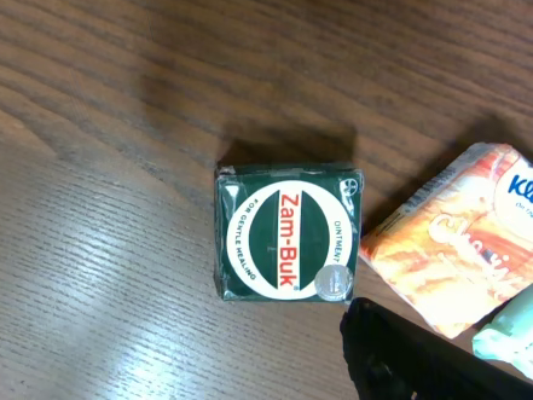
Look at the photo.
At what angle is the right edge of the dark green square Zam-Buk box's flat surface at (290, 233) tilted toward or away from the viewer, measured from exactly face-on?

13° away

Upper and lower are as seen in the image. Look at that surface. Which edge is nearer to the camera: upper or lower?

upper

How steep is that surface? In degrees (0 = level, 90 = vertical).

1°

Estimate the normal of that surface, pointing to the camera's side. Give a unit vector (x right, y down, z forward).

[0.17, 0.21, -0.96]

